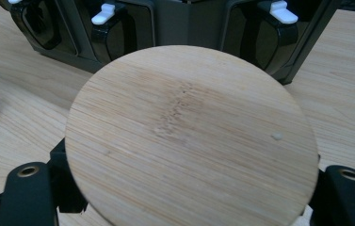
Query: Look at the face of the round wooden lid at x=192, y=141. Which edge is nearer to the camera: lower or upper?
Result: Lower.
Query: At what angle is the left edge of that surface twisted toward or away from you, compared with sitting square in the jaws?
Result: Away by 2 degrees.
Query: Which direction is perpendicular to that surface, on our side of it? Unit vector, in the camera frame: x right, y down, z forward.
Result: x=0.07, y=-0.59, z=-0.81
